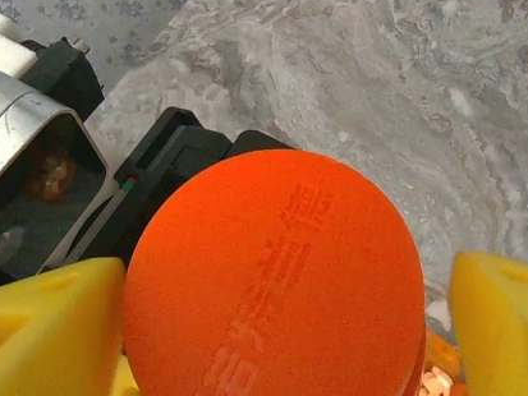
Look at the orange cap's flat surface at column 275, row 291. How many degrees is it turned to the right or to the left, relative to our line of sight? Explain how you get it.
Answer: Normal (right, down, forward): (-0.13, -0.38, -0.92)
Result: 6 degrees left
